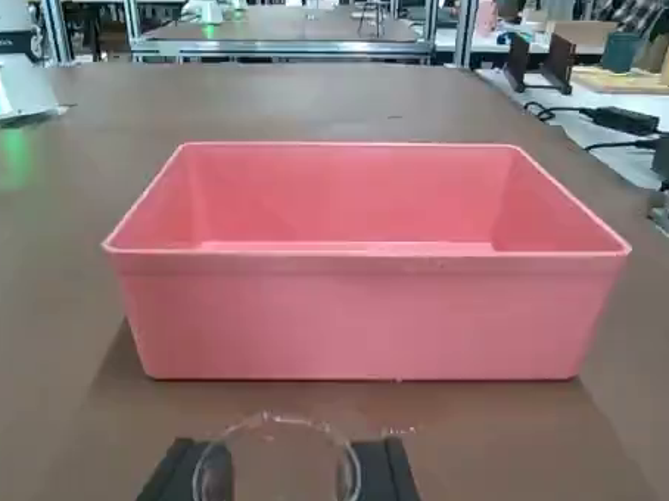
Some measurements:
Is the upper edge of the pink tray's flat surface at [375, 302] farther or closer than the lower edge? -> Closer
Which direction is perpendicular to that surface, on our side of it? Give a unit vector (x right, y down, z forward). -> (0.02, 0.51, -0.86)
